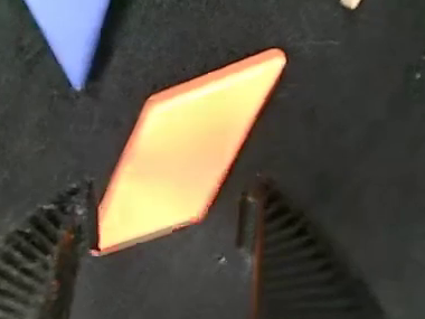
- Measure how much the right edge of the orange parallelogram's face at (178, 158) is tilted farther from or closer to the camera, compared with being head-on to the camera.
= Farther by 8 degrees
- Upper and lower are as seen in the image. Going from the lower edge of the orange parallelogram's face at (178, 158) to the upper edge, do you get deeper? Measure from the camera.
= No
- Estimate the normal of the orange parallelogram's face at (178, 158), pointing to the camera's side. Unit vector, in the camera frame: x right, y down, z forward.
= x=0.18, y=0.47, z=-0.86
